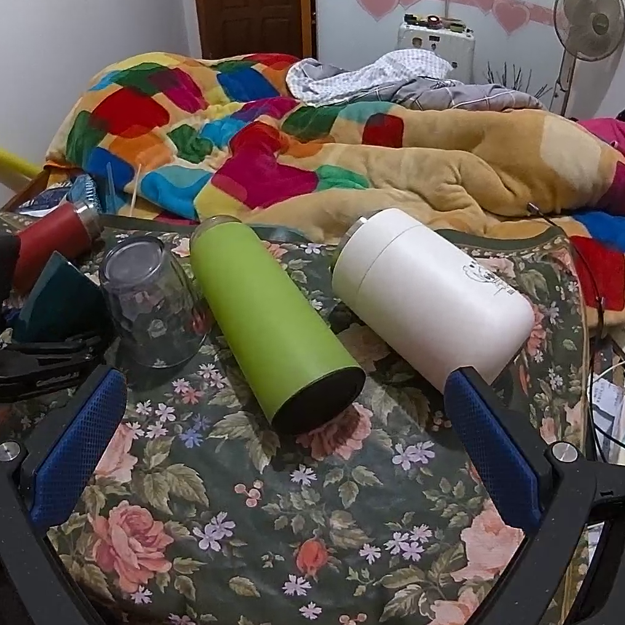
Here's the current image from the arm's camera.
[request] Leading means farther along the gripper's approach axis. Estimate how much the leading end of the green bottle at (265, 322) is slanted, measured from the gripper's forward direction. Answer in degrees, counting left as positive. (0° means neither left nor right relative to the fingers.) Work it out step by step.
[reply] Ends: upper (207, 220); lower (325, 423)
Axis, lower to upper (right, down, forward): [-0.48, -0.68, 0.55]
Fingers: [-0.08, -0.37, 0.92]
Result: 29
